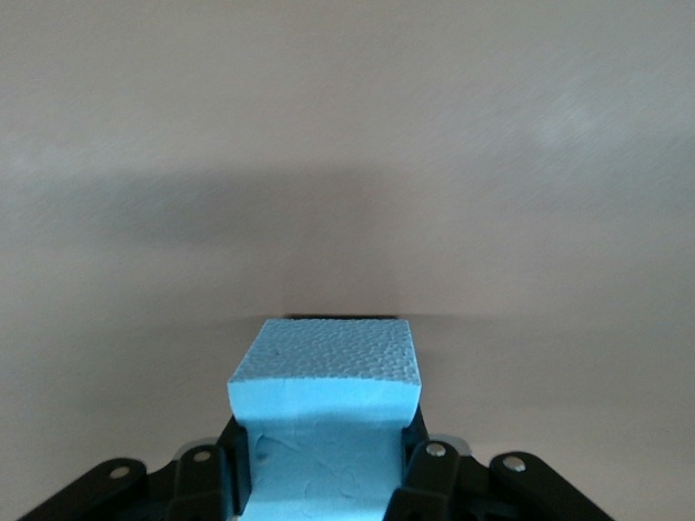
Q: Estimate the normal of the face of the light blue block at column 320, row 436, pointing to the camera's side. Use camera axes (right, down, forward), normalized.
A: [-0.02, 0.19, -0.98]
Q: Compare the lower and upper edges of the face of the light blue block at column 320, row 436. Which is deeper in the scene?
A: the lower edge
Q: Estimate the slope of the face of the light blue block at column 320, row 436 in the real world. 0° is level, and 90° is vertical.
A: 3 deg
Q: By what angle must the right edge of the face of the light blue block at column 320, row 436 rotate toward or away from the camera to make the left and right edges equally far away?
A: turn it away from the camera by 5 deg
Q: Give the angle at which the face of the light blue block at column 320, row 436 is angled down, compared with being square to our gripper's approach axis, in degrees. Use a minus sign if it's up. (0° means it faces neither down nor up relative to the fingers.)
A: 4
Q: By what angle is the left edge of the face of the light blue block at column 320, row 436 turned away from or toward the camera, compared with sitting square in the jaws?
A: 0 deg
